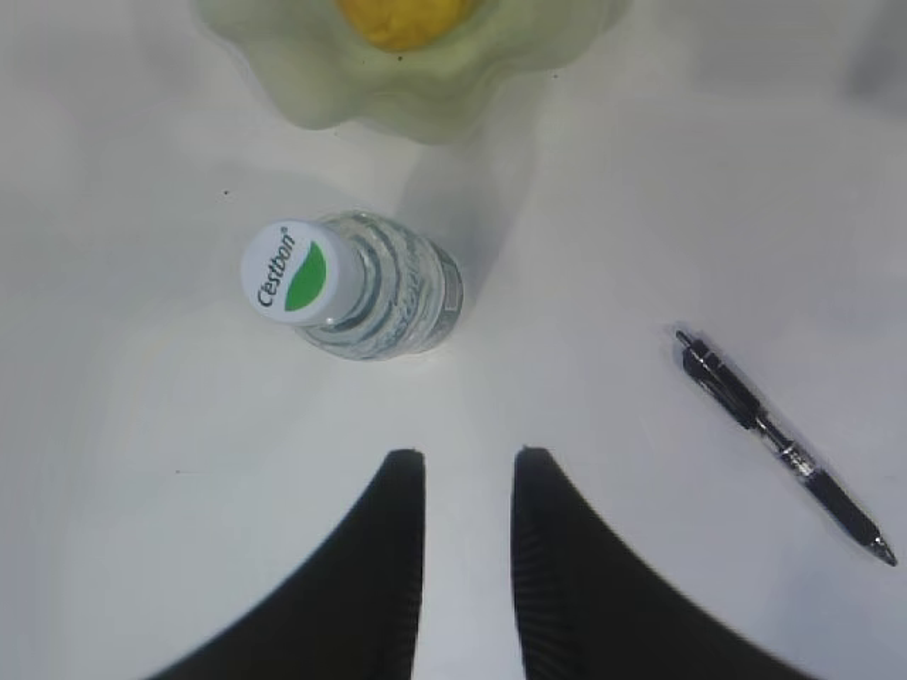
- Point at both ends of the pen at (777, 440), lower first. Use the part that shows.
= (895, 565) and (675, 334)
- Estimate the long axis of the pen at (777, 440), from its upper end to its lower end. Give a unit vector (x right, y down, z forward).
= [0.67, 0.74, -0.08]
